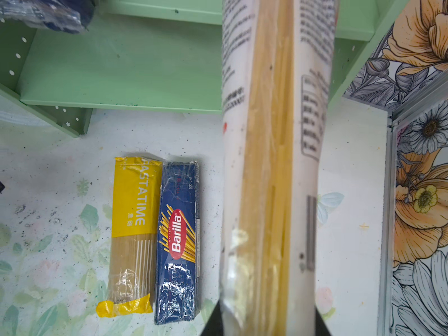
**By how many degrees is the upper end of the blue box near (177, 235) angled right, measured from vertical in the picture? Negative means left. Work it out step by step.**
Ends: upper (181, 161); lower (174, 324)
Result: 3

